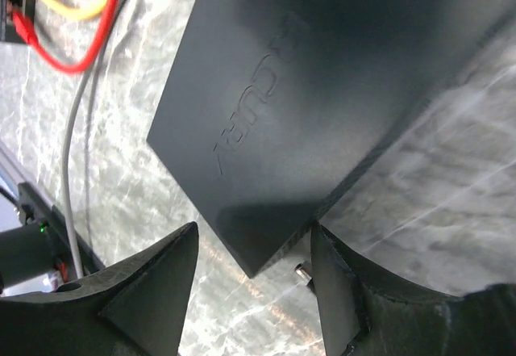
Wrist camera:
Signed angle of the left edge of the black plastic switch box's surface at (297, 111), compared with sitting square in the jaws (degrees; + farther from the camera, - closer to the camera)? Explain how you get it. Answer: Normal (right, down, forward): x=-0.62, y=0.21, z=-0.75
Line between the fingertips: x=1.00, y=0.00, z=-0.03
Result: 37
